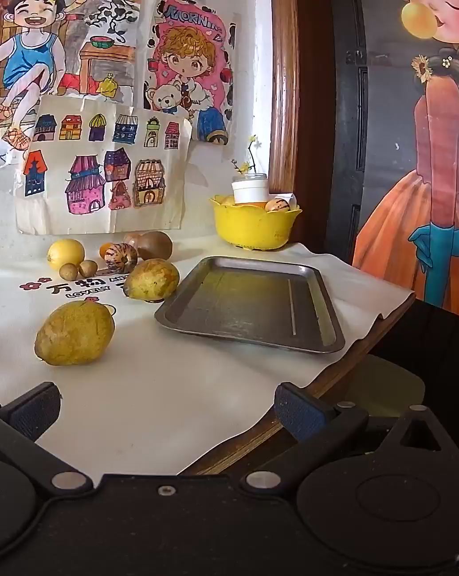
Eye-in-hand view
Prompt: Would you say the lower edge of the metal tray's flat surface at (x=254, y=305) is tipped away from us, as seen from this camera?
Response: no

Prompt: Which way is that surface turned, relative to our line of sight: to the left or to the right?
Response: right

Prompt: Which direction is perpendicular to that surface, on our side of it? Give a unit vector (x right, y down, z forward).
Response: [0.08, -0.93, -0.35]

